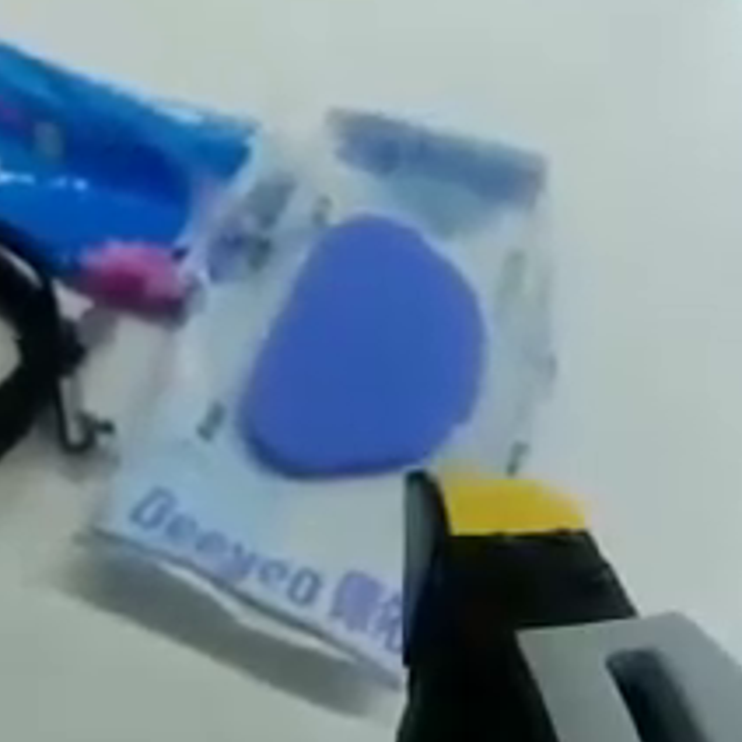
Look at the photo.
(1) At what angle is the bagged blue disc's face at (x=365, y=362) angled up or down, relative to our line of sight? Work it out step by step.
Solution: Normal (right, down, forward): (0.21, -0.54, -0.81)
Result: up by 34°
